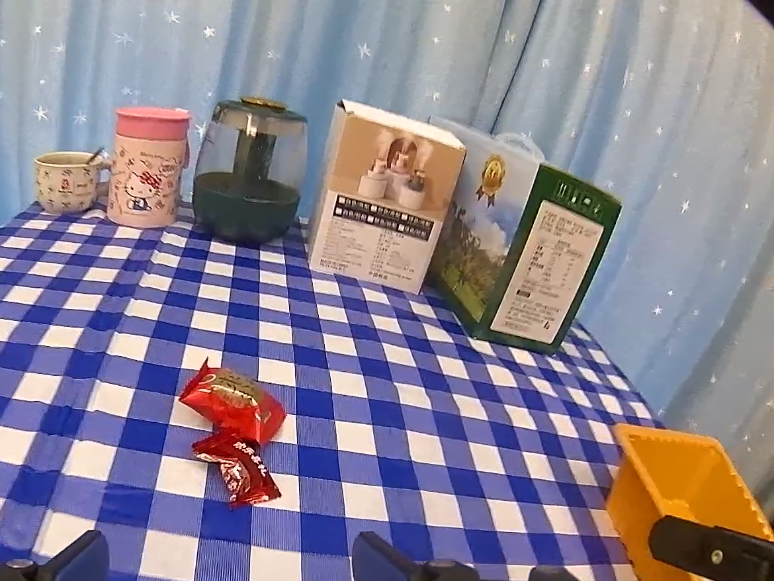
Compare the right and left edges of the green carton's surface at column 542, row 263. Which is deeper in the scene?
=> right
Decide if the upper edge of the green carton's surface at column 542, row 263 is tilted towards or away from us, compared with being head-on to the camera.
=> towards
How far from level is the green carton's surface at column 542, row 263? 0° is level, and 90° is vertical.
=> 89°
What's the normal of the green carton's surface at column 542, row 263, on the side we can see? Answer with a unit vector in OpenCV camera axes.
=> [0.25, 0.47, -0.85]
